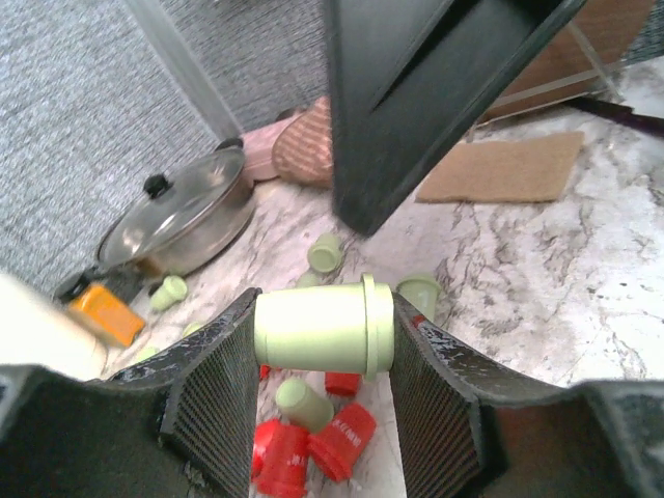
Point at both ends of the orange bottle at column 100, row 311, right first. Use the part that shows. column 134, row 340 and column 65, row 280
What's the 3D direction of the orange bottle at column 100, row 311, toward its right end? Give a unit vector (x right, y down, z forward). [0.46, 0.73, 0.50]
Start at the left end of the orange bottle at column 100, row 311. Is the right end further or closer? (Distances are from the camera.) Further
